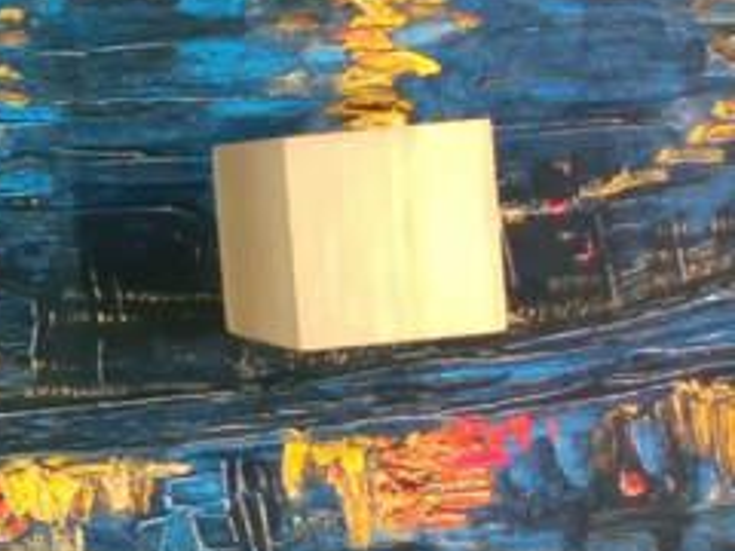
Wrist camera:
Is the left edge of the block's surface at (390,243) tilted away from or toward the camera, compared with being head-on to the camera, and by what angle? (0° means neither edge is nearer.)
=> 24 degrees toward the camera
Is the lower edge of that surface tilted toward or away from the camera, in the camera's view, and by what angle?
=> 1 degree away from the camera
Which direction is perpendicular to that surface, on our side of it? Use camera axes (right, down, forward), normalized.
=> [0.40, 0.03, -0.92]
